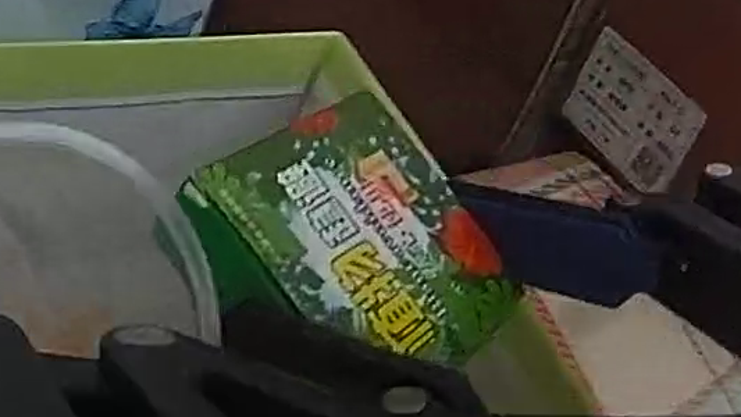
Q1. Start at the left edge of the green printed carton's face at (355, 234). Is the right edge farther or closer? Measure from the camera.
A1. farther

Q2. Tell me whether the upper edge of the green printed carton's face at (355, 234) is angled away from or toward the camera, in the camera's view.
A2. away

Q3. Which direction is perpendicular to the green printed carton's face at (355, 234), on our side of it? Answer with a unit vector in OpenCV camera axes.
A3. x=0.52, y=-0.48, z=-0.71

